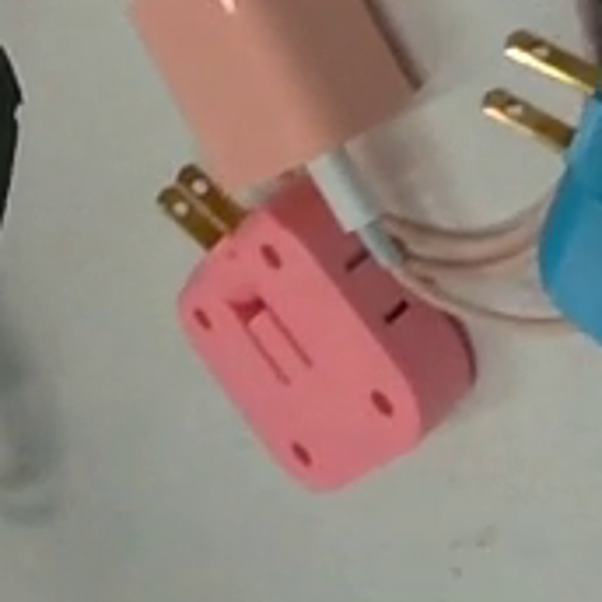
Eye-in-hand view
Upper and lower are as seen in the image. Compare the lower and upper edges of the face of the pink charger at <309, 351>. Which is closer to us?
upper
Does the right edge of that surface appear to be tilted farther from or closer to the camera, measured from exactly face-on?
closer
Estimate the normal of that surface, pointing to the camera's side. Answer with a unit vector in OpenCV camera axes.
x=-0.69, y=0.52, z=-0.50
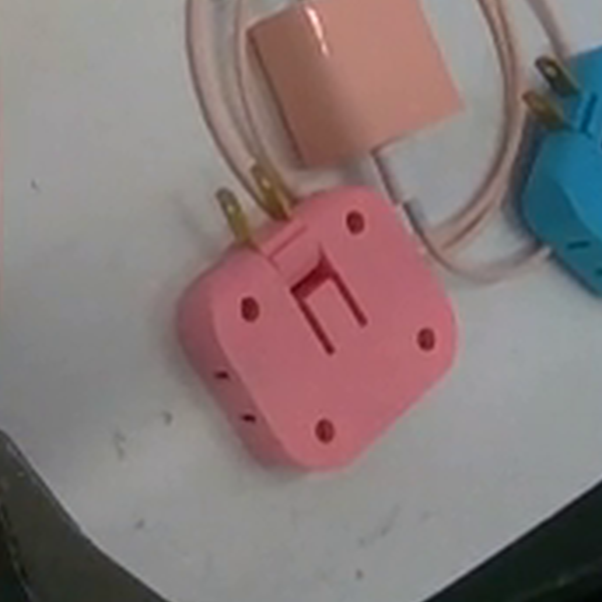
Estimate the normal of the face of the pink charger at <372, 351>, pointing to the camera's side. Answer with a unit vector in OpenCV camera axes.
x=0.59, y=-0.10, z=-0.80
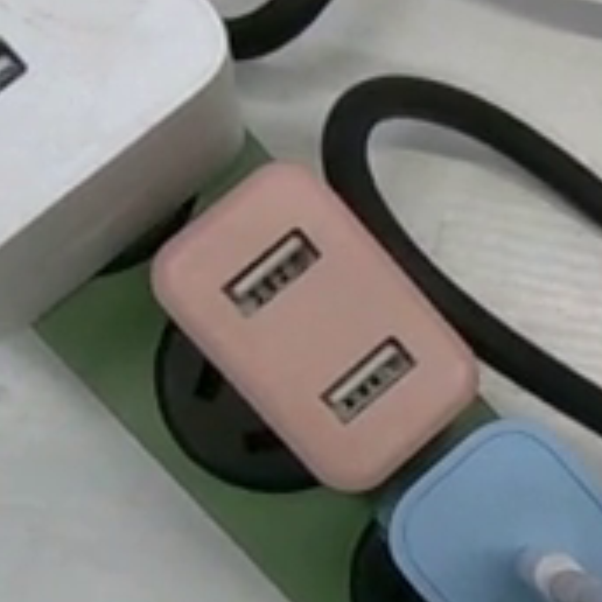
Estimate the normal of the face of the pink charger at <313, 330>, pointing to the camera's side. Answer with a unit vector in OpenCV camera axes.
x=0.04, y=-0.10, z=-0.99
